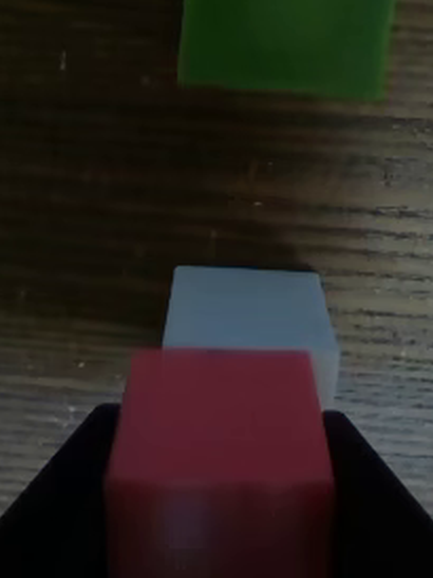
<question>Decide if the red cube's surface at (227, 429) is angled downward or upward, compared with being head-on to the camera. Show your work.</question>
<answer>Normal (right, down, forward): x=0.00, y=-0.85, z=-0.52
Result: up</answer>
